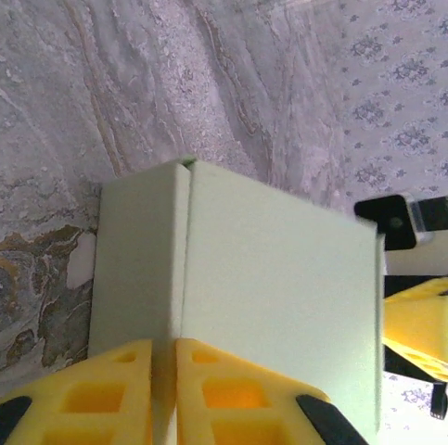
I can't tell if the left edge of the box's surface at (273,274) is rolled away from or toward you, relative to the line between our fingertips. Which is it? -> toward
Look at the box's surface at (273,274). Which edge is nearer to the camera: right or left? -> left
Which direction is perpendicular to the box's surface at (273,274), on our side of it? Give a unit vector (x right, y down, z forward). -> (0.77, -0.06, -0.63)
